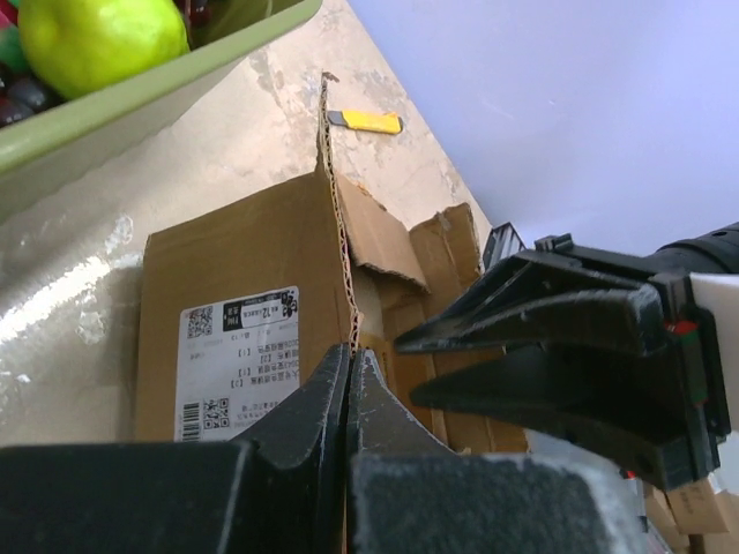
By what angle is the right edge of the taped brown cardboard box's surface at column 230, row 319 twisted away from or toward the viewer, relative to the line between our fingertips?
Toward by 31°.
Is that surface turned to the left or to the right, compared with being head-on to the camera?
Left.
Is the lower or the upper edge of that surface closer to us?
Lower.
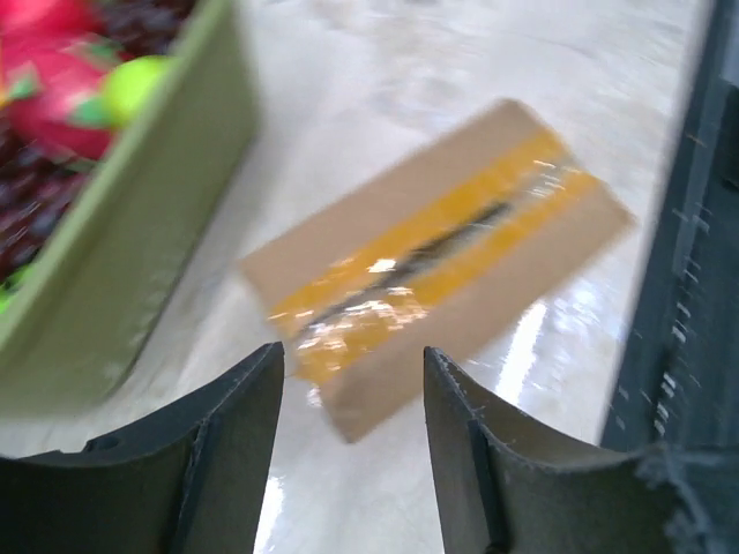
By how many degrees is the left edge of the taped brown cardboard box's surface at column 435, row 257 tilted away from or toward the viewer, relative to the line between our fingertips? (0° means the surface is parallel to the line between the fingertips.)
0°.
